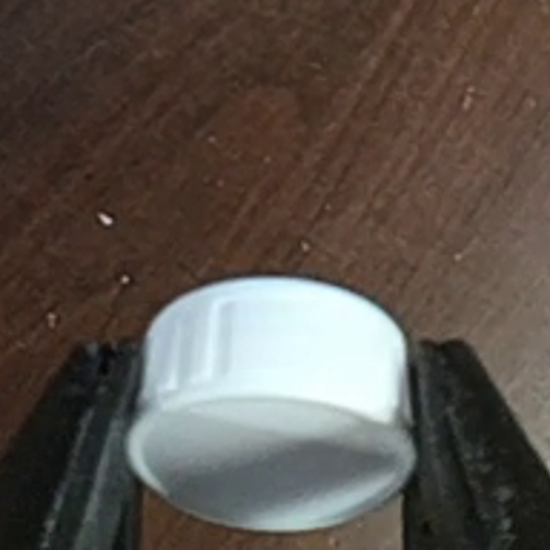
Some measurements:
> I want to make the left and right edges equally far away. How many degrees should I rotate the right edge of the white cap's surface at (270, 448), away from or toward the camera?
turn it 7 degrees away from the camera
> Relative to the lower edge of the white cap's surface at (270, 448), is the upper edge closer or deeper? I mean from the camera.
closer
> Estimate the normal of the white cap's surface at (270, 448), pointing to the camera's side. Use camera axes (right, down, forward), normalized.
[-0.06, 0.73, -0.68]
